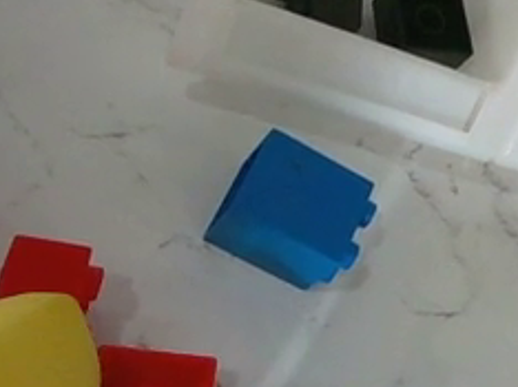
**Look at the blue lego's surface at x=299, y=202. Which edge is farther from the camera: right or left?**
The right edge

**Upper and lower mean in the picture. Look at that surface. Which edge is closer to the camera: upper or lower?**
The lower edge

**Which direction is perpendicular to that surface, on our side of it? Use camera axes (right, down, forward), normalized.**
[0.29, -0.31, -0.91]

